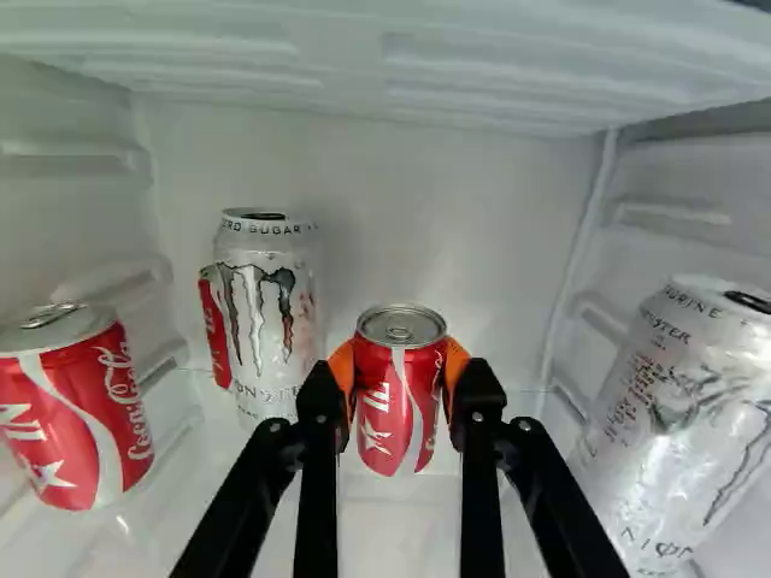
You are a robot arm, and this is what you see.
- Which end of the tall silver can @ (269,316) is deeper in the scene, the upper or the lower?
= Lower.
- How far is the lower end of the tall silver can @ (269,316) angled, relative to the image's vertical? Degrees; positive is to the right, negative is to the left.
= 2
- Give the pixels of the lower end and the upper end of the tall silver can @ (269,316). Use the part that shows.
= (273,424) and (265,209)
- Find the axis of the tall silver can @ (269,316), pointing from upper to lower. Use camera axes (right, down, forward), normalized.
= (-0.11, 0.94, 0.32)
